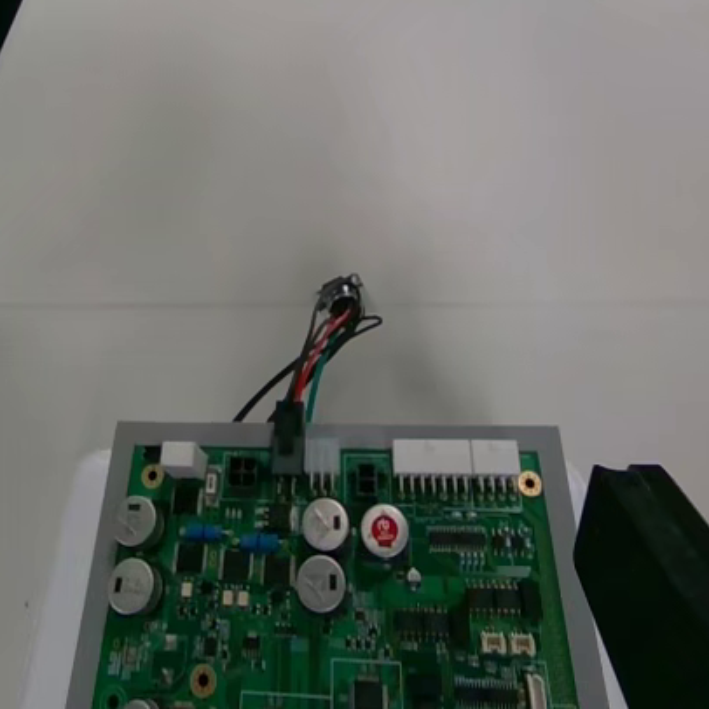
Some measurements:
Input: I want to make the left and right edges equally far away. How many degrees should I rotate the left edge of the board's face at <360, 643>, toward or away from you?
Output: Turn it toward me by 2°.
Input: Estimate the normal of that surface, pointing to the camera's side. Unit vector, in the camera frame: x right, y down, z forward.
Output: (-0.04, -0.30, -0.95)
